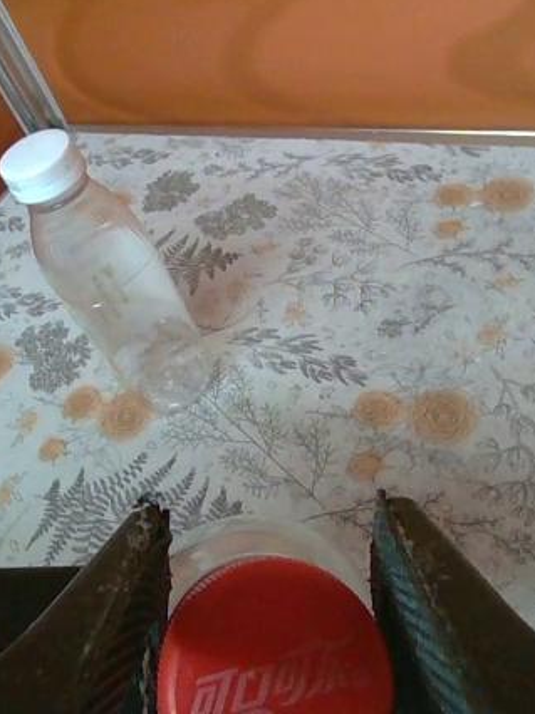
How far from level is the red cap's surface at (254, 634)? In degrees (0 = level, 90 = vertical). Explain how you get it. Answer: Normal (right, down, forward): [-0.01, -0.35, -0.94]
Up: [-0.25, -0.60, -0.76]
Result: 22 degrees
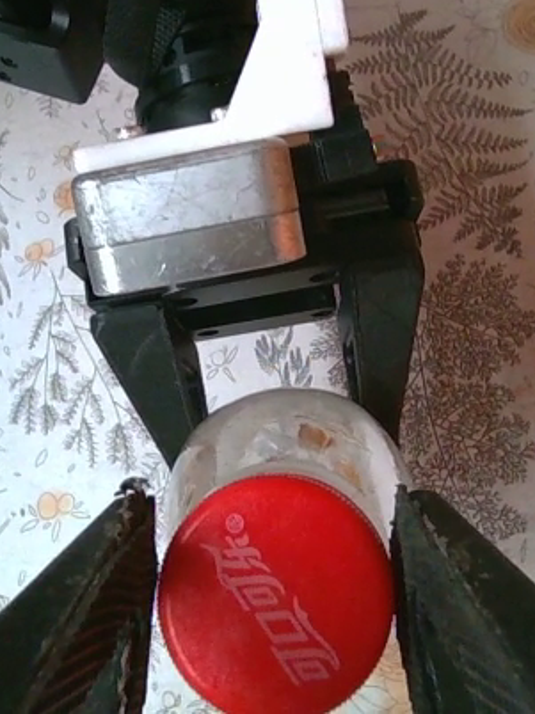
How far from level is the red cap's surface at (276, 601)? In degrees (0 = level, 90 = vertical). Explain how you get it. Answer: Normal (right, down, forward): [-0.04, -0.11, -0.99]
Up: [-0.15, -0.21, -0.97]
Result: 9 degrees
